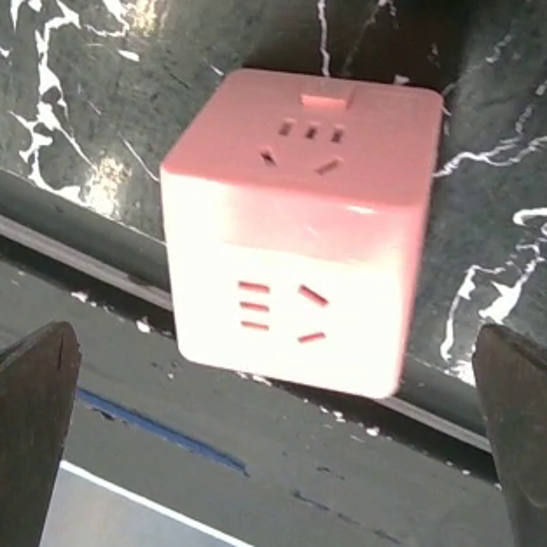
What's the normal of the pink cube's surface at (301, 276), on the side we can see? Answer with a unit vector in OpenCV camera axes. x=-0.25, y=0.61, z=-0.75
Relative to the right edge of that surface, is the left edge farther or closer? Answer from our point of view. farther
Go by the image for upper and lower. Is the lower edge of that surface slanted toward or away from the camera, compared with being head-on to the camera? away
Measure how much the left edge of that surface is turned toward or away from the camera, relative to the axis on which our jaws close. 14 degrees away
